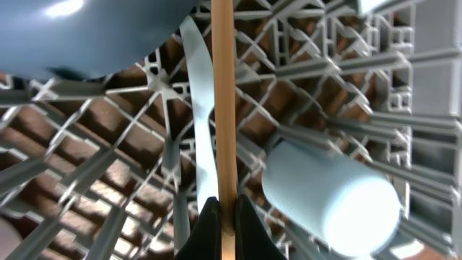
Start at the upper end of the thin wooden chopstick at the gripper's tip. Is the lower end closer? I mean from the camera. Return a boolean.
false
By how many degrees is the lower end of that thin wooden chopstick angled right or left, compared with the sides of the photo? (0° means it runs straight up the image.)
right by 2°
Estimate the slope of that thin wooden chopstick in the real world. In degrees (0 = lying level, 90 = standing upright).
0°
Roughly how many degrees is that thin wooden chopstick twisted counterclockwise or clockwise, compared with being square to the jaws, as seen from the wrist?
counterclockwise by 2°
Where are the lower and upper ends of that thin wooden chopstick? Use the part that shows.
229,259 and 222,0
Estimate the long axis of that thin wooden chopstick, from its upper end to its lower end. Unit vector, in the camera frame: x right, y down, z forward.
(0.02, 0.98, 0.21)
